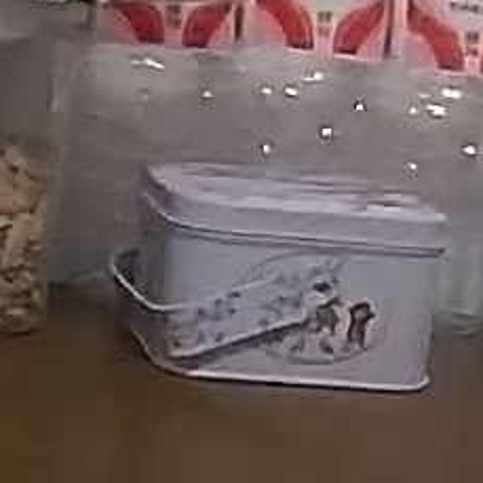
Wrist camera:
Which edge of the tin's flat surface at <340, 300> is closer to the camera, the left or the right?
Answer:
The left edge.
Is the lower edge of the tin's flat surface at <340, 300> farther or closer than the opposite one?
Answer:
Farther.
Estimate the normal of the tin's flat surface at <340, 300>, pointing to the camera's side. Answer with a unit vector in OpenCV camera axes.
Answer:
x=0.28, y=0.17, z=-0.94
